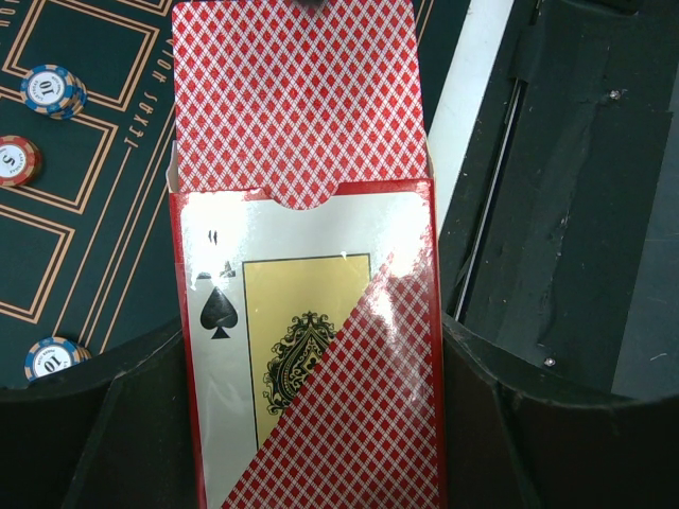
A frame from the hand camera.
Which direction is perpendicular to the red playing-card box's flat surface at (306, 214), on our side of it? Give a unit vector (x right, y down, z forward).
(0.06, -0.08, -0.99)
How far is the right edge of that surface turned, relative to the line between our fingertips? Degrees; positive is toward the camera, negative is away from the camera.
-4
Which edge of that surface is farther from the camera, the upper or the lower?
Upper
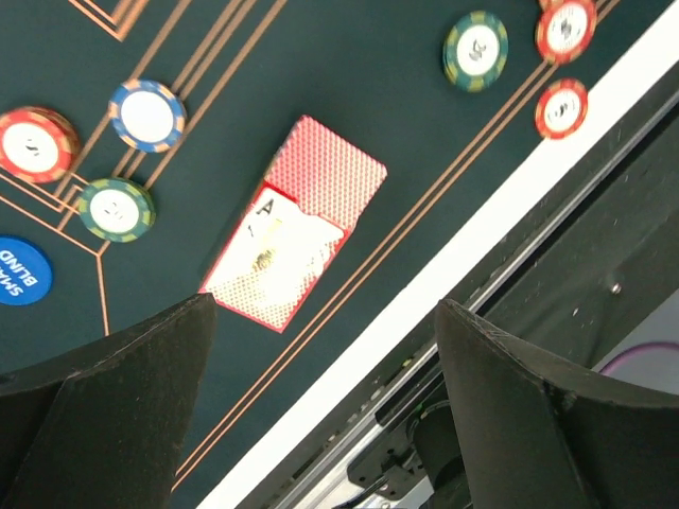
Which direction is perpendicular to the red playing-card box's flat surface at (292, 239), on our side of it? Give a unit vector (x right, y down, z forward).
(0.17, 0.35, -0.92)
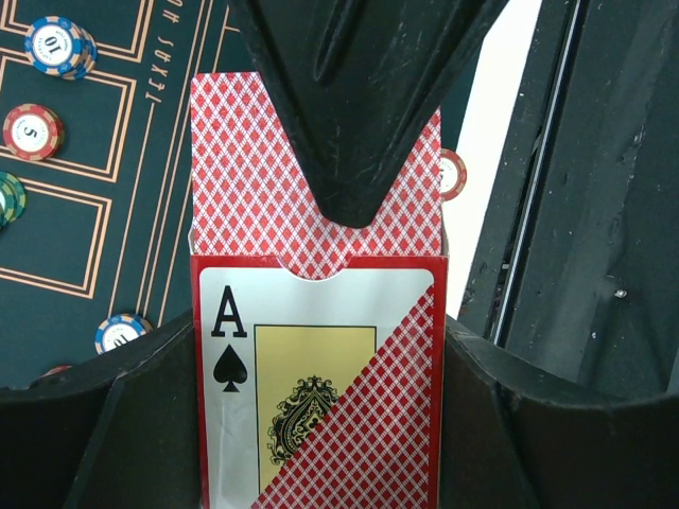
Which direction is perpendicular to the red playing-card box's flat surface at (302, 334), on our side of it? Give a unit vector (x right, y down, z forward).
(-0.04, 0.01, -1.00)
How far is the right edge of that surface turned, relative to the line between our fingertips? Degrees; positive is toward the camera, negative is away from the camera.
2
